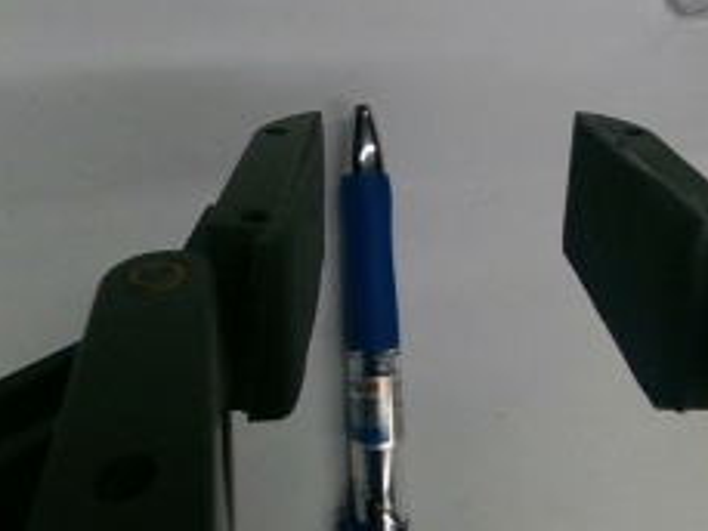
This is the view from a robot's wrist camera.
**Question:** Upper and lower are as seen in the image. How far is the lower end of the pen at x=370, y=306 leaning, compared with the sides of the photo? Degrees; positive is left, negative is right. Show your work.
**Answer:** Ends: lower x=379, y=530; upper x=363, y=106
Result: -2

